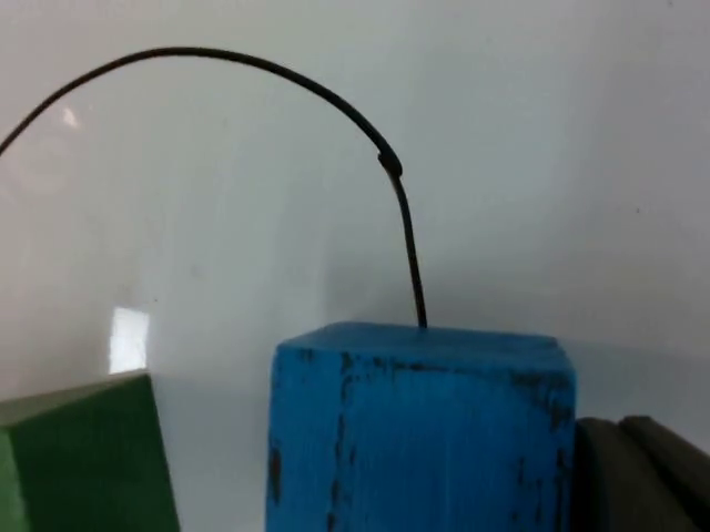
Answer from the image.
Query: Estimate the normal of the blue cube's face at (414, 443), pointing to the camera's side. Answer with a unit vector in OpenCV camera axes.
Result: (-0.28, -0.09, -0.95)
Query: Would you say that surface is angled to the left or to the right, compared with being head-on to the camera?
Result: Left
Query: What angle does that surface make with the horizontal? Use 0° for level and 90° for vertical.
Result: 6 deg
